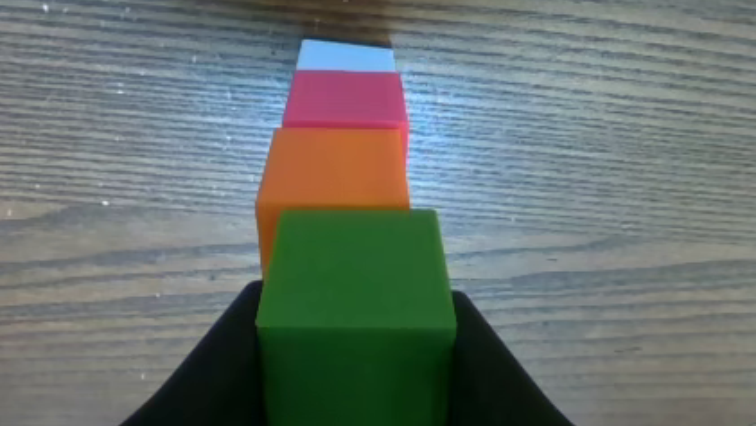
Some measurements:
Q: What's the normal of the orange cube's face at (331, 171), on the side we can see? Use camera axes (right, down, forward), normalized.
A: (0.08, -0.75, -0.66)
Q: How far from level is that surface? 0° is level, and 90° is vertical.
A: 85 degrees.
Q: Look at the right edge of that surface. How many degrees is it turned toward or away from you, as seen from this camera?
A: Away by 3 degrees.
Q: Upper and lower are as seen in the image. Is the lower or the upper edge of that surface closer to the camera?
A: Lower.
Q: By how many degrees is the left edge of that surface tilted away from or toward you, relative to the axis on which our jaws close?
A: Toward by 2 degrees.
